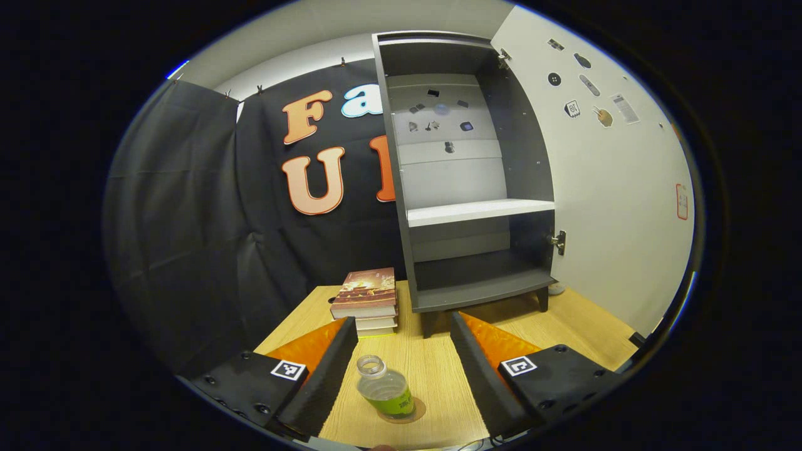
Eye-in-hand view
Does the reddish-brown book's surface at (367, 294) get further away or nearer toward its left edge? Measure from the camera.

further away

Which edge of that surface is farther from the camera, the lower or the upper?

upper

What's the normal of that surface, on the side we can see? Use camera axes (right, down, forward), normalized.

(-0.17, -0.97, -0.18)

